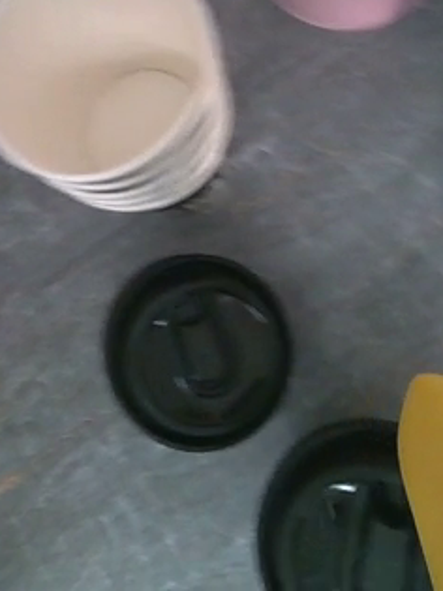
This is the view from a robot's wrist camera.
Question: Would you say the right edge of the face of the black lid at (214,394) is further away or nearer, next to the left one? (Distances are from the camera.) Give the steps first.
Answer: Normal (right, down, forward): (0.22, 0.05, -0.97)
Result: further away

